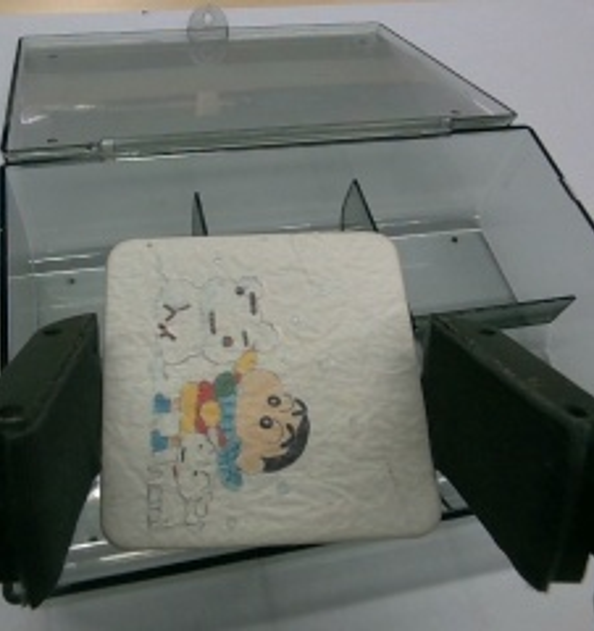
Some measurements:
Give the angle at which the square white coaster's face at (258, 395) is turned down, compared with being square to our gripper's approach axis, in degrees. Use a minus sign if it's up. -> -37
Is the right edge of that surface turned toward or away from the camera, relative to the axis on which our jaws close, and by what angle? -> 1° away from the camera
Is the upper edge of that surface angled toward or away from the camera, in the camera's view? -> away from the camera
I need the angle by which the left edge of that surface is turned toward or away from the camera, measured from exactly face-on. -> 5° toward the camera
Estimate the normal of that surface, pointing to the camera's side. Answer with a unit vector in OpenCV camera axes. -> x=0.15, y=-0.34, z=-0.93
